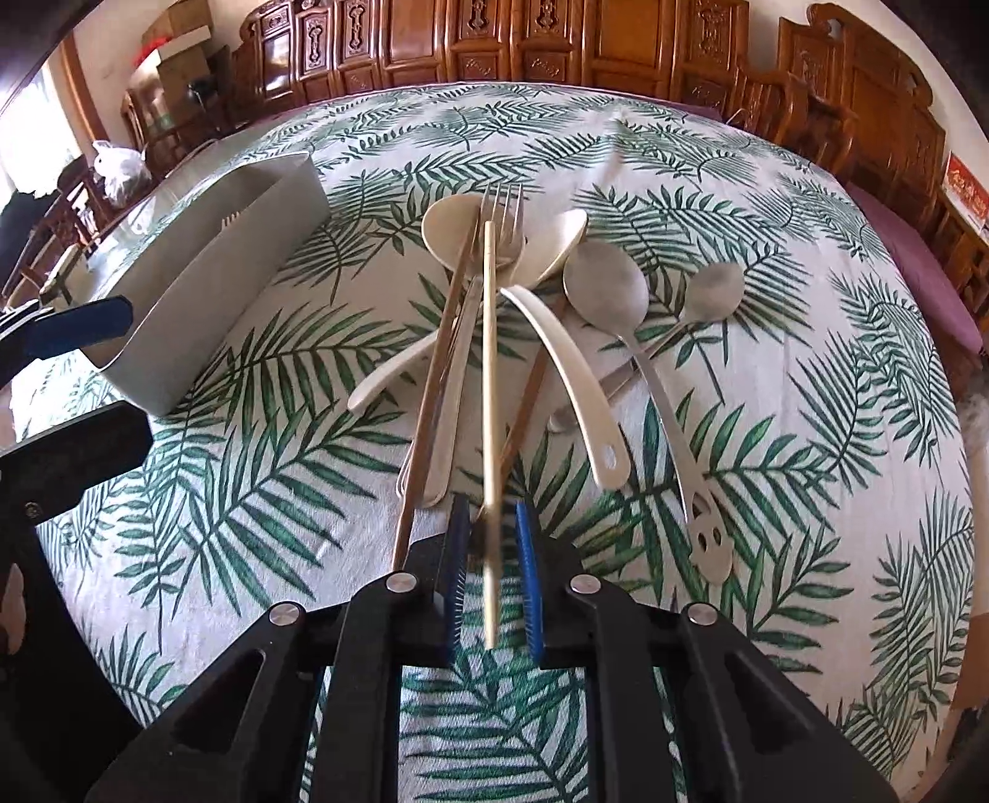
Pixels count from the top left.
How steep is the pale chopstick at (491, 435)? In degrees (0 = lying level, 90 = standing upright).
5°
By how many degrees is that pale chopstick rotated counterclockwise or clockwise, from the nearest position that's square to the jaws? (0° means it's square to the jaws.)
CCW by 1°
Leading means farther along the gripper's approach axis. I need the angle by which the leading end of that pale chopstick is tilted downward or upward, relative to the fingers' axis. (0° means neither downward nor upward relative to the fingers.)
Up by 51°
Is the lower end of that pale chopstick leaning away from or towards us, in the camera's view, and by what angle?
Towards by 30°
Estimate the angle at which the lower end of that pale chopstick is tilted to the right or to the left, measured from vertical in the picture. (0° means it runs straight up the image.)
Right by 1°
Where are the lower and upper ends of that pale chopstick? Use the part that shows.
(493, 648) and (488, 220)
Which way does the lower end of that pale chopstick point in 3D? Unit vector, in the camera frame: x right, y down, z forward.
x=0.01, y=0.90, z=-0.44
